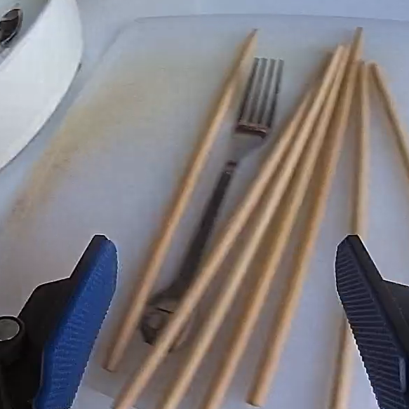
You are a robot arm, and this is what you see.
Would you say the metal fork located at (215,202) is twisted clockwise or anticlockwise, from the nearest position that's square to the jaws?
clockwise

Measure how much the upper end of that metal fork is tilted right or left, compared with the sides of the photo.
right by 24°

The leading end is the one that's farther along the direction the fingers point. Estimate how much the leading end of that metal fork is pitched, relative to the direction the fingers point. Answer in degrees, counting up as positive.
43

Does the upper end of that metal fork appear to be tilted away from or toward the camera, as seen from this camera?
away from the camera

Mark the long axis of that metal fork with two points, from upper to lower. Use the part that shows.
(280,59) and (150,344)

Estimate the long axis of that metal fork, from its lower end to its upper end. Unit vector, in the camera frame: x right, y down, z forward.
(0.39, -0.84, 0.37)

